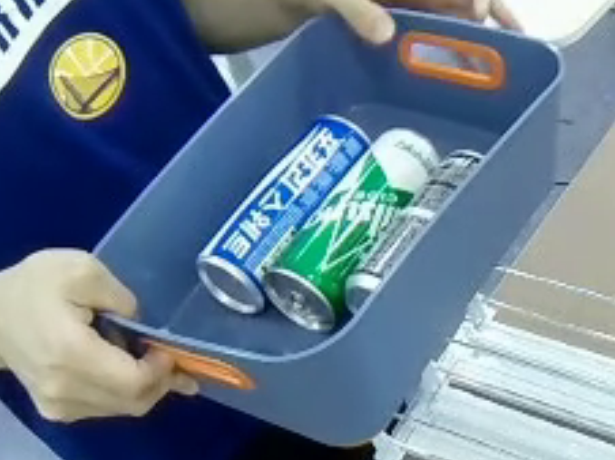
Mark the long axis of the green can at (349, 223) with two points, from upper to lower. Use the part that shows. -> (419, 135) and (282, 313)
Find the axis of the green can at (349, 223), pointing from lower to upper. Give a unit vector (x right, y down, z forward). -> x=0.57, y=-0.74, z=0.35
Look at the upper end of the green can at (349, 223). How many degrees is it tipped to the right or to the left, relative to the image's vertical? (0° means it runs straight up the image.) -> 38° right
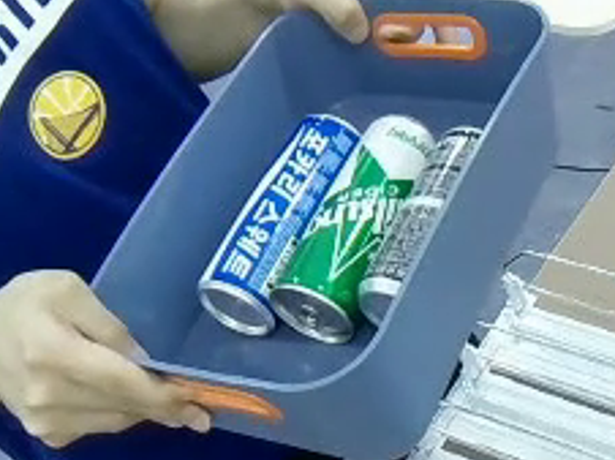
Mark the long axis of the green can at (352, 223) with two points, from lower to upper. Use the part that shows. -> (299, 331) and (409, 116)
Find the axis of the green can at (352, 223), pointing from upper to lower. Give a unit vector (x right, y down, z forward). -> x=-0.42, y=0.82, z=-0.39
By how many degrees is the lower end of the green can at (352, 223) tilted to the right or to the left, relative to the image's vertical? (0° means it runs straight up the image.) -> 27° left
